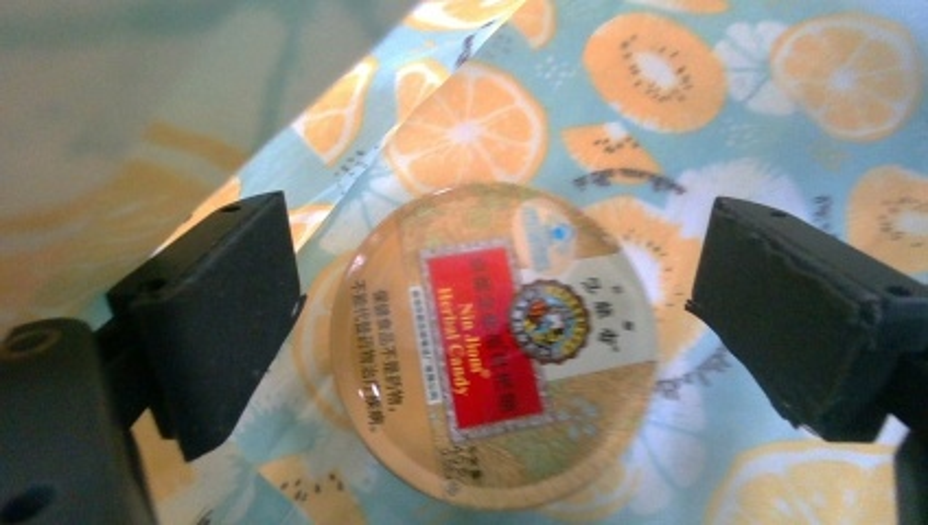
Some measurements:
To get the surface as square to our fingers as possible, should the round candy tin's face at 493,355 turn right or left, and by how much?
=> turn it 7° left
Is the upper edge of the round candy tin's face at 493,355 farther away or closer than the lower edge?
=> farther away
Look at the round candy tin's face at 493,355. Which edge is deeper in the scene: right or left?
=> right
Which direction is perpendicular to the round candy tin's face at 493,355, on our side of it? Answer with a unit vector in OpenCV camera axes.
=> (0.10, -0.33, -0.94)
